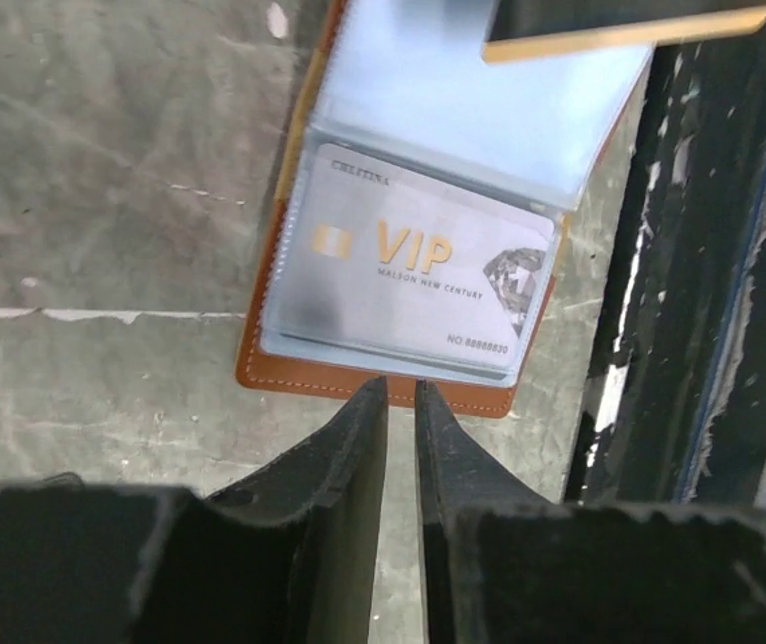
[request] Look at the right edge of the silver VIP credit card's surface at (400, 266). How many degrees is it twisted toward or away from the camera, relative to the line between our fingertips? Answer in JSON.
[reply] {"direction": "away", "degrees": 22}
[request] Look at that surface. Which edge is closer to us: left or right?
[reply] the left edge
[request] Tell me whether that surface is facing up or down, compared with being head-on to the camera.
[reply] down
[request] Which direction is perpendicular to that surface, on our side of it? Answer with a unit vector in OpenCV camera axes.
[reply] (0.30, 0.28, -0.91)
